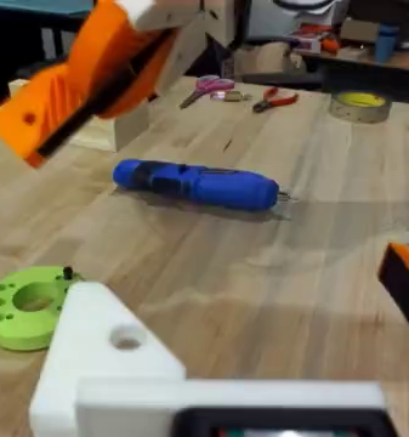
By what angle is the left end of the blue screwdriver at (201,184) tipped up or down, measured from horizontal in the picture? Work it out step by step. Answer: Ends: left (114,169); right (289,199)
Result: 10 degrees up.
